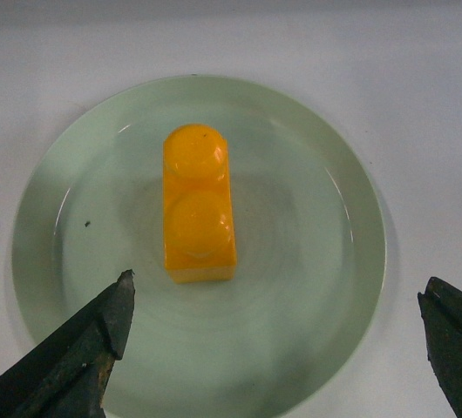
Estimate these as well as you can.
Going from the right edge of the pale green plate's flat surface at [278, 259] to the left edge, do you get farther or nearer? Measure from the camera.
nearer
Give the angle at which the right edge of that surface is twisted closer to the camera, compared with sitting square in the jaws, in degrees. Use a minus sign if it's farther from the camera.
-7
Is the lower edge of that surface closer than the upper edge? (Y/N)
Y
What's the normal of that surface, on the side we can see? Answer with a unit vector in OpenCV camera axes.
(0.07, -0.37, -0.93)
